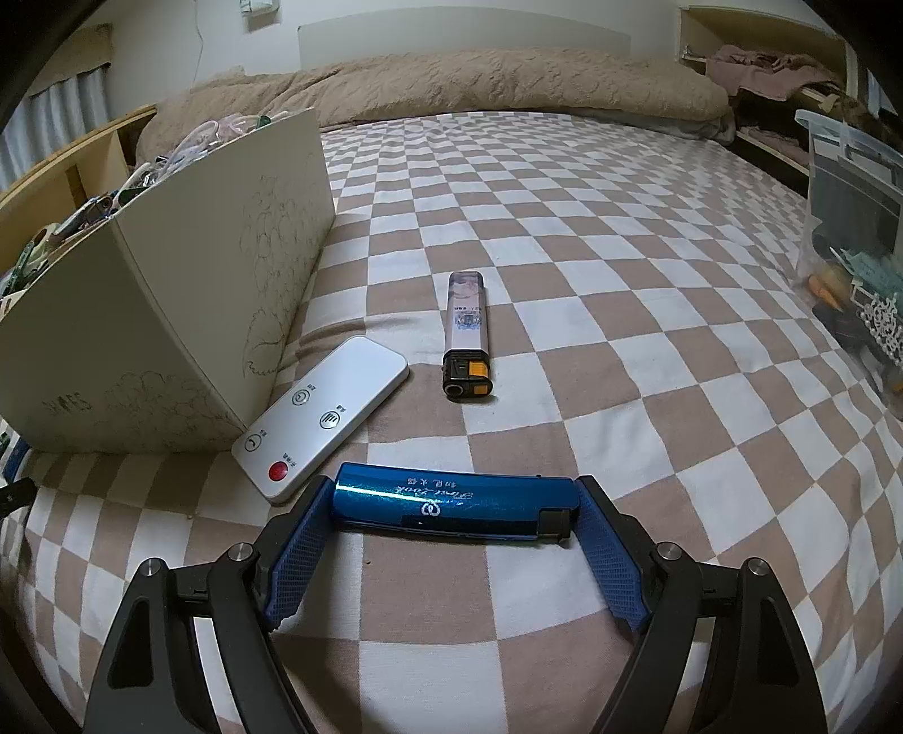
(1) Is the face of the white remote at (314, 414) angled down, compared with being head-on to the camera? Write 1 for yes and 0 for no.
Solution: 0
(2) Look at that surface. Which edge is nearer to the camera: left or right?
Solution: right
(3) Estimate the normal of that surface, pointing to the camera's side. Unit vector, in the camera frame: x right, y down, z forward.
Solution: [-0.08, -0.69, -0.72]
